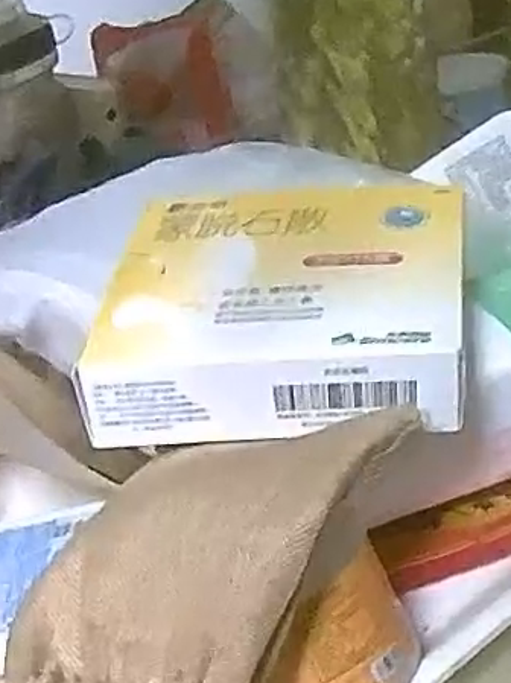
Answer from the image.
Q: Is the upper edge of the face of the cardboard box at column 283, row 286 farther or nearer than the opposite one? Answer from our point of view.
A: farther
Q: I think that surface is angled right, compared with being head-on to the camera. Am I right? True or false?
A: false
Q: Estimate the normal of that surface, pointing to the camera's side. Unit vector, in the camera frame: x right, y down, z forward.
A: (-0.12, -0.82, -0.56)
